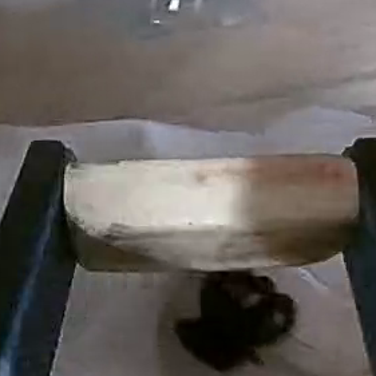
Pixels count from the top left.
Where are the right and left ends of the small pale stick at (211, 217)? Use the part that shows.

(360, 204) and (61, 224)

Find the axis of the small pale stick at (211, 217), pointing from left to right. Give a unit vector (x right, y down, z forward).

(1.00, -0.06, 0.01)

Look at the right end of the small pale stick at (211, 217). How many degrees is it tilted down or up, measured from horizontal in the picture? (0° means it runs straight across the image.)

4 degrees up

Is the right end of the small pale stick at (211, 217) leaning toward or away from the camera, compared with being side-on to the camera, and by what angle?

2 degrees away from the camera

